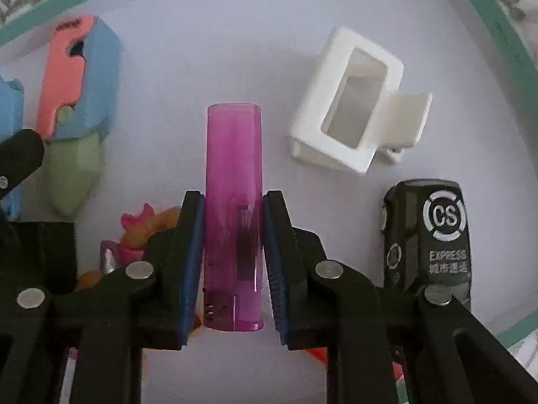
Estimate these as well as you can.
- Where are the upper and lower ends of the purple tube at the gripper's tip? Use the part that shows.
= 237,103 and 229,331
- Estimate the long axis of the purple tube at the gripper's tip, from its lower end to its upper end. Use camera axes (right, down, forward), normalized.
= (0.02, -1.00, 0.07)
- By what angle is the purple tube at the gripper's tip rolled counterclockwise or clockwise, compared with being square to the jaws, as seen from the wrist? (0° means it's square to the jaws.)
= clockwise by 3°
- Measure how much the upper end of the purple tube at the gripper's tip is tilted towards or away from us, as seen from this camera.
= away from us by 2°
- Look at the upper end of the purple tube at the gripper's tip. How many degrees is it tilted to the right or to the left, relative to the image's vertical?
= to the right by 2°
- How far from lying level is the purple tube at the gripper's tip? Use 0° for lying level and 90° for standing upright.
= 1°
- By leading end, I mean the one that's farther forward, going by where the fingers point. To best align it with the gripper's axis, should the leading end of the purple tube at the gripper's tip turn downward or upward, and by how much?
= turn it downward by 56°
